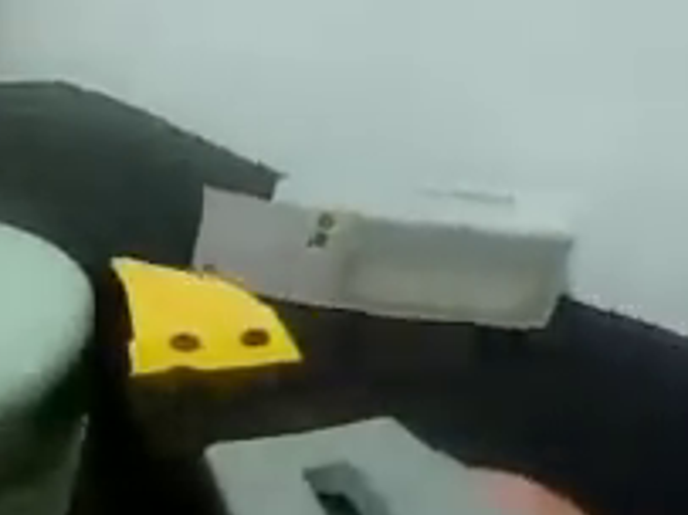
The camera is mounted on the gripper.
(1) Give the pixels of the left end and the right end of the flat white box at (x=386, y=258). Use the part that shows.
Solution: (x=197, y=235) and (x=572, y=266)
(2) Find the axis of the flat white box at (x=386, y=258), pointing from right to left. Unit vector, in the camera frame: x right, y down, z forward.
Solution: x=-0.99, y=-0.15, z=-0.08
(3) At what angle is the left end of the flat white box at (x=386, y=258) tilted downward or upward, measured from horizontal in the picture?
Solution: 5 degrees up
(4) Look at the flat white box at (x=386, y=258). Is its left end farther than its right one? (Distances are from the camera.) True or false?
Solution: false
